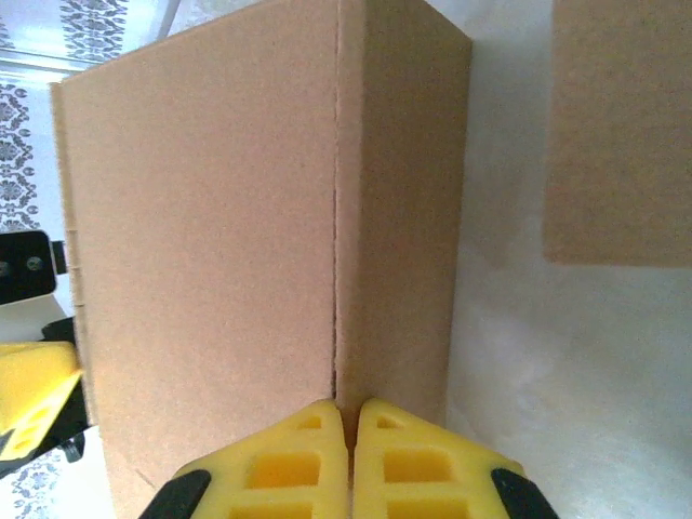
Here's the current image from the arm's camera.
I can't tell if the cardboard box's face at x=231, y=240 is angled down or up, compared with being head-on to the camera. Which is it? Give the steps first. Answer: Normal (right, down, forward): [-0.64, 0.15, -0.76]
Result: Down
